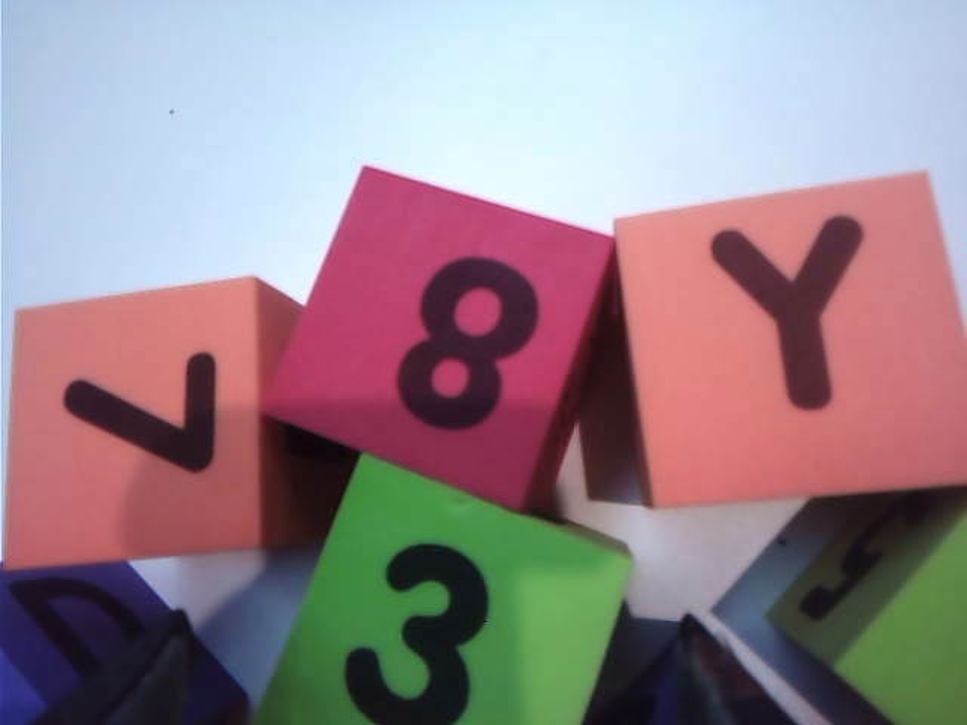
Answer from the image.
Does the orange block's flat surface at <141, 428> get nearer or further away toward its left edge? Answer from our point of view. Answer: further away
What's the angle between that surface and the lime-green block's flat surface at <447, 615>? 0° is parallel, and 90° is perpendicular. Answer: 1°
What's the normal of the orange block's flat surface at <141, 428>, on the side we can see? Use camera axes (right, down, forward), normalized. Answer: [-0.17, -0.19, -0.97]
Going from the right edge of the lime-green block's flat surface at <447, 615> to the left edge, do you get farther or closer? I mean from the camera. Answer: farther
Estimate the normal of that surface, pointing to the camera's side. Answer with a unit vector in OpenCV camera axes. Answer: [-0.18, -0.19, -0.96]
